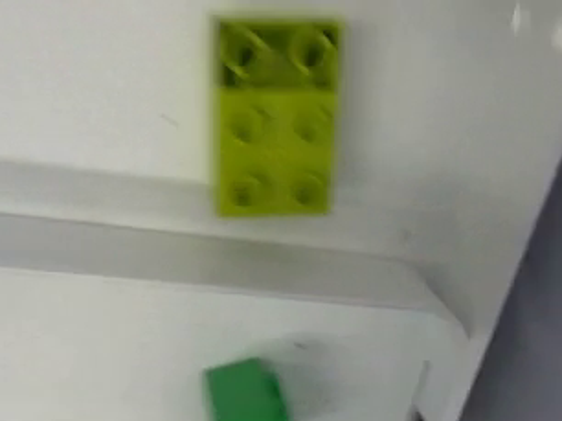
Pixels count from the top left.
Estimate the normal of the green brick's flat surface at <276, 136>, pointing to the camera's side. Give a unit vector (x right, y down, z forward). [0.14, 0.27, -0.95]
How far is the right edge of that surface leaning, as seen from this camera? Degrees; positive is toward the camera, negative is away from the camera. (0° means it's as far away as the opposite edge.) -8
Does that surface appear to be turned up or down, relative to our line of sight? Down
